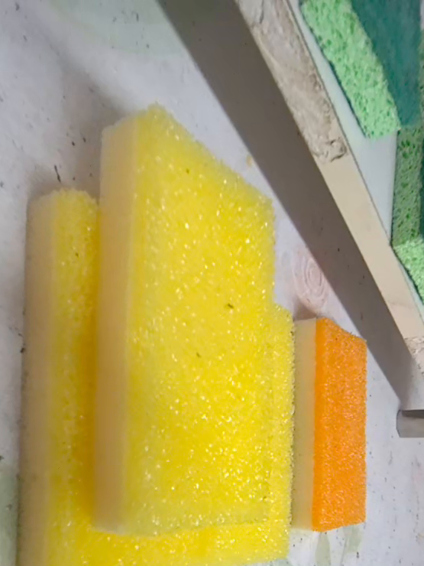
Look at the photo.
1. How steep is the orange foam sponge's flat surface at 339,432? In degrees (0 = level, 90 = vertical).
2°.
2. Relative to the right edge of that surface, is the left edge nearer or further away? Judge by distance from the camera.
Nearer.
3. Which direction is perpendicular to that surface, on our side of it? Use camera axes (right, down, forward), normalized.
x=0.79, y=-0.16, z=-0.59
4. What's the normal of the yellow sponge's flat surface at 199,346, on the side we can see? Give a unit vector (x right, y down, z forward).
x=0.78, y=-0.19, z=-0.60
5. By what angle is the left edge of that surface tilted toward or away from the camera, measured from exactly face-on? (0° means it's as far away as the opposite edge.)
50° toward.
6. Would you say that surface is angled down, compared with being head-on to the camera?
No.
